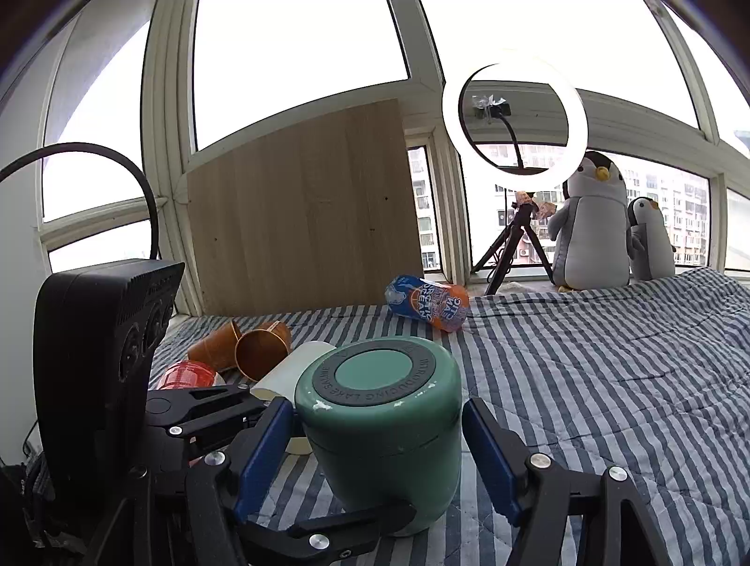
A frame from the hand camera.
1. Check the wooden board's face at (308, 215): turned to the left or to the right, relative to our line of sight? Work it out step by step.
Normal (right, down, forward): [-0.22, 0.17, -0.96]
Result: left
